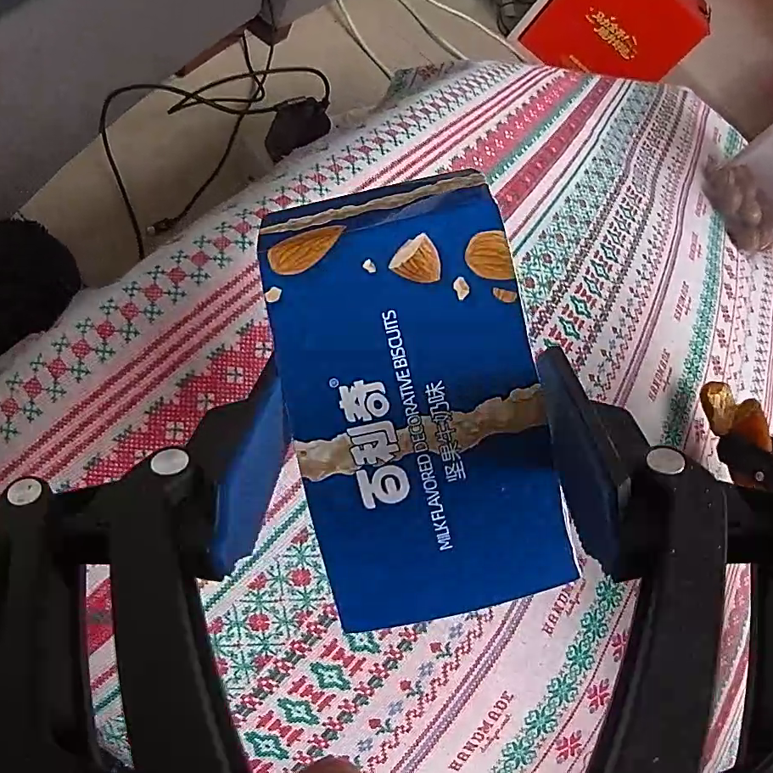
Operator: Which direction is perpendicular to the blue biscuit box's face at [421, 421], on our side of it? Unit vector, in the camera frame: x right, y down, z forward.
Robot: [-0.02, 0.09, -1.00]
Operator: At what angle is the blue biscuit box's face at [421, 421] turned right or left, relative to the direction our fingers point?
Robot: 2 degrees right
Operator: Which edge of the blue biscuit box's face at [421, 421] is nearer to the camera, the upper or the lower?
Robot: the upper edge
